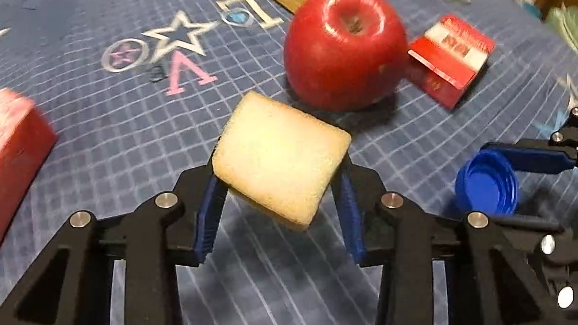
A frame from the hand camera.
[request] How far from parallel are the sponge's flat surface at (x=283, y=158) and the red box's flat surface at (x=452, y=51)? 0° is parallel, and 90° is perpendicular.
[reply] 18°
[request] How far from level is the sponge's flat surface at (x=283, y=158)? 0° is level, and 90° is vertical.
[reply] 18°
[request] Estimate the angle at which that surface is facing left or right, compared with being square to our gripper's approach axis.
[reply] 10° left
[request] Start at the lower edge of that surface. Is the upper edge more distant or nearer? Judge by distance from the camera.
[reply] more distant
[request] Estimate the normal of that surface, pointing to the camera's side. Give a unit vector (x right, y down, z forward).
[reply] (-0.08, -0.19, -0.98)
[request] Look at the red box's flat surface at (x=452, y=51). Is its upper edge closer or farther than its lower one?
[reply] farther
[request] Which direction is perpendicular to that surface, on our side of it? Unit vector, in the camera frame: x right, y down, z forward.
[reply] (0.04, -0.47, -0.88)
